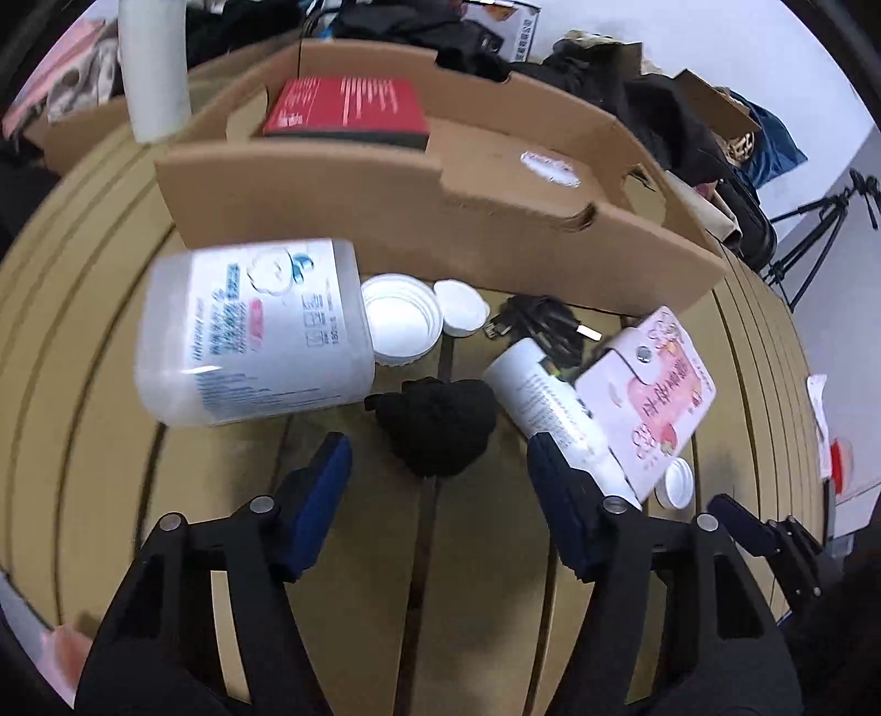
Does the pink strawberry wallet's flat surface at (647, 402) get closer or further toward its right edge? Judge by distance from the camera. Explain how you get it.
Normal (right, down, forward): x=0.18, y=-0.33, z=-0.92
Result: Further.
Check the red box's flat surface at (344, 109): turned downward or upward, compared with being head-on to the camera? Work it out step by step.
Normal (right, down, forward): x=0.26, y=-0.40, z=-0.88
Result: Up.
